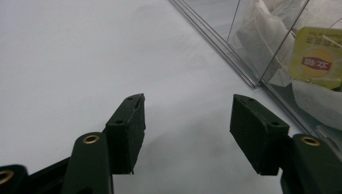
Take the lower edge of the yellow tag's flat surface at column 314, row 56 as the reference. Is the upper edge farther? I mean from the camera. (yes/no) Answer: No.
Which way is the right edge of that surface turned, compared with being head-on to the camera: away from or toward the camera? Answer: Toward the camera.
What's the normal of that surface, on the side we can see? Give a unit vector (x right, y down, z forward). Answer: [-0.89, 0.30, -0.33]
